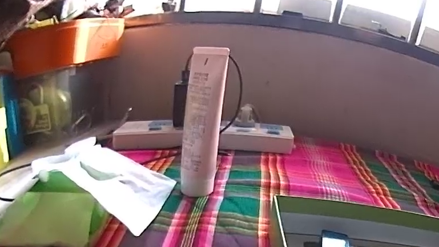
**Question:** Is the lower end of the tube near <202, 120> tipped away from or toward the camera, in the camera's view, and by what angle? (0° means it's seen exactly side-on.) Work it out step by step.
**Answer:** Ends: lower <194, 196>; upper <214, 47>
Axis, upper to lower (right, down, forward): x=-0.11, y=0.98, z=0.19
Result: 11 deg away from the camera

